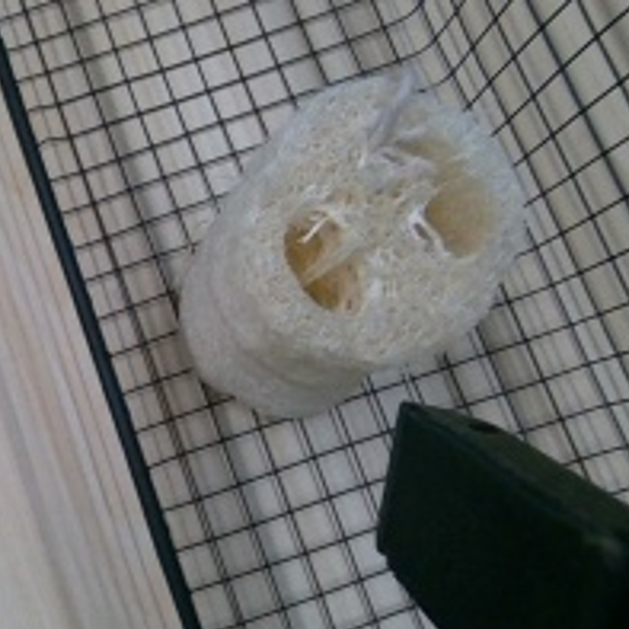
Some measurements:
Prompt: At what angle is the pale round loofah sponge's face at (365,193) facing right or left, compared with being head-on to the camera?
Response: 23° right

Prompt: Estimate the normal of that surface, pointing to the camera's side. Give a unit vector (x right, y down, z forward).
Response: [0.33, 0.01, -0.94]

